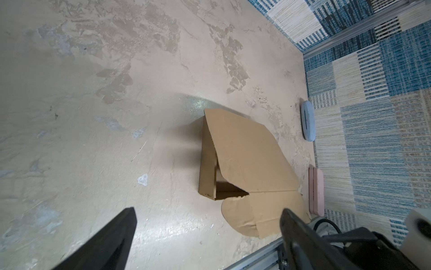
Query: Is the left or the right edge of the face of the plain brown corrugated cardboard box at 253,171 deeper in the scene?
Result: right
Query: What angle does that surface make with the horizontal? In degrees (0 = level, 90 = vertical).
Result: 27°
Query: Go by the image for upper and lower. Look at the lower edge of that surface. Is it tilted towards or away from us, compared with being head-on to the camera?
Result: towards
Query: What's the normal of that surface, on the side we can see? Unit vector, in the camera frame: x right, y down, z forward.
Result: [0.56, -0.56, -0.61]
